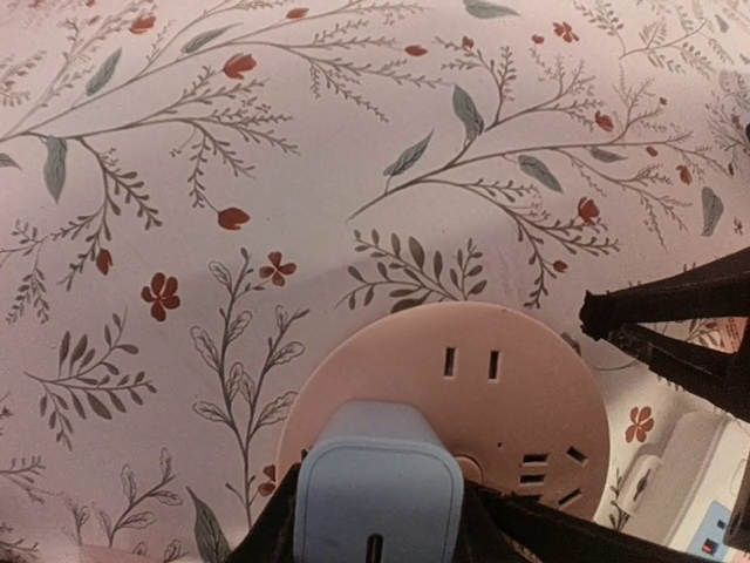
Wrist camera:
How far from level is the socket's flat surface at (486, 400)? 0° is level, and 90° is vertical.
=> 3 degrees
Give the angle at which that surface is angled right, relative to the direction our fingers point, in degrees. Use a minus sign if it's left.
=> 2
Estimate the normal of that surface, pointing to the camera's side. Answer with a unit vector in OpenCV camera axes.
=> [0.03, -0.16, -0.99]
